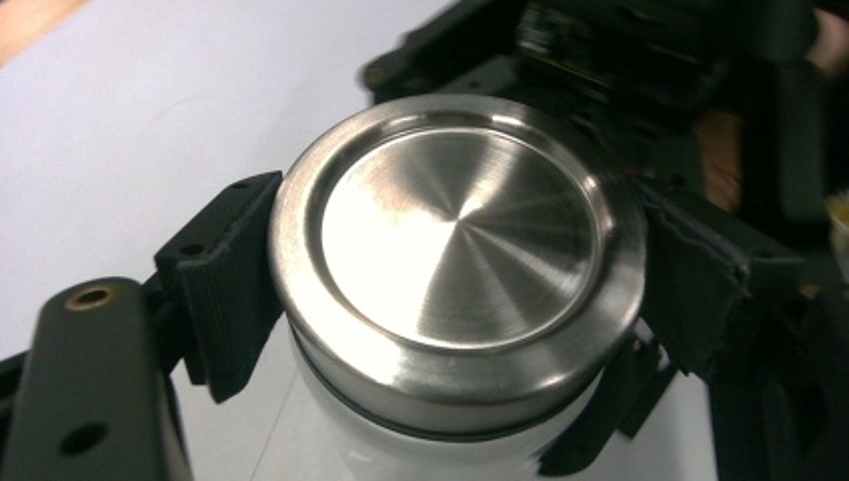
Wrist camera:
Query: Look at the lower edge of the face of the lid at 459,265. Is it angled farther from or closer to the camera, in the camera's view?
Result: closer to the camera
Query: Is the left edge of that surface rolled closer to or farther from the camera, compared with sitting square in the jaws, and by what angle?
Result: 1° farther from the camera
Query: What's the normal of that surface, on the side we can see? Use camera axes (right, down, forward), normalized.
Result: x=-0.01, y=-0.52, z=-0.85
